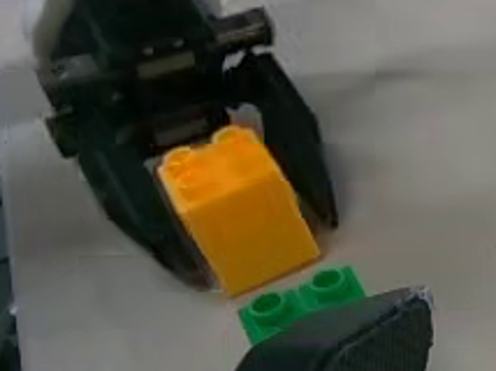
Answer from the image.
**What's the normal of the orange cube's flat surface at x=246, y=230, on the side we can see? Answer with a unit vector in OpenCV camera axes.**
(0.26, 0.52, -0.81)

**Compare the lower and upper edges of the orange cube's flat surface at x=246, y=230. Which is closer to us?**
The upper edge

